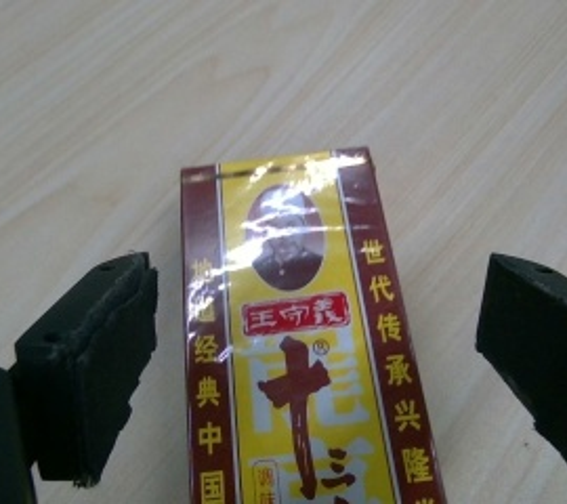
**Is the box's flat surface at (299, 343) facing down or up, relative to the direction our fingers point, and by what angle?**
41° up

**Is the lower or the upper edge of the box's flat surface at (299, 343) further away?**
upper

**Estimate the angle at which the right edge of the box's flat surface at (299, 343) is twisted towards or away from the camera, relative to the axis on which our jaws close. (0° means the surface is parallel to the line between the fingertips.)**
2° towards

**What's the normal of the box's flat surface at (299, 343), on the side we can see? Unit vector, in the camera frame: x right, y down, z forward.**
[-0.02, -0.38, -0.93]

